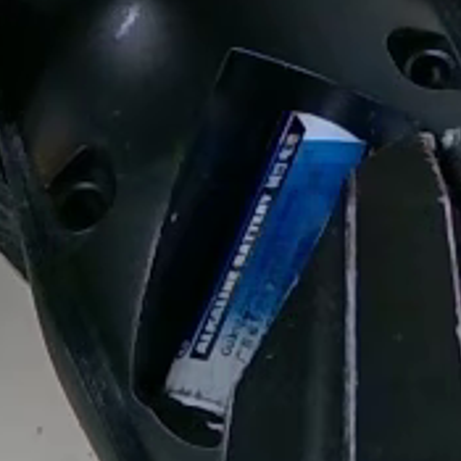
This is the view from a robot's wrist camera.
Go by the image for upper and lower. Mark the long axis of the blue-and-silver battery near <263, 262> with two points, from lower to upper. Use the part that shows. <192, 409> and <331, 121>
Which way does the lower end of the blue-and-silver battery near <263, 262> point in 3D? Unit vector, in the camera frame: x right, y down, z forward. x=-0.44, y=0.90, z=-0.04
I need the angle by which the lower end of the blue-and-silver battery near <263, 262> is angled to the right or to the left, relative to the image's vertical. left by 26 degrees
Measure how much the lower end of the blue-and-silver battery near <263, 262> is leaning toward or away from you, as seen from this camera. toward by 1 degree
